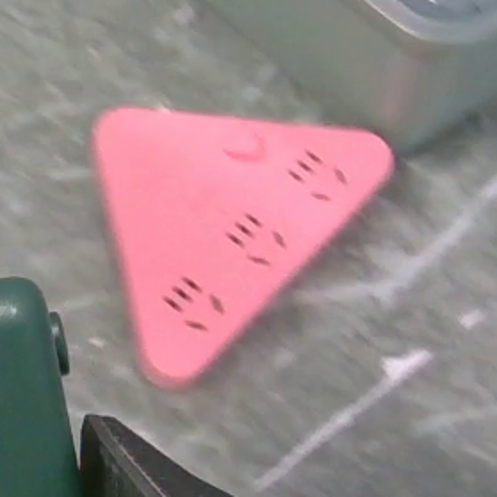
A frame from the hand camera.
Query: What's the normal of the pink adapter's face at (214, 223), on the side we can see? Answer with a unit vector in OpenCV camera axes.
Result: [0.20, -0.33, -0.92]
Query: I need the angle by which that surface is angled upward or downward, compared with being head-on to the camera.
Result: 22 degrees up.
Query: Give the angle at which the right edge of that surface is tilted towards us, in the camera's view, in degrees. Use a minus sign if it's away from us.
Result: -10
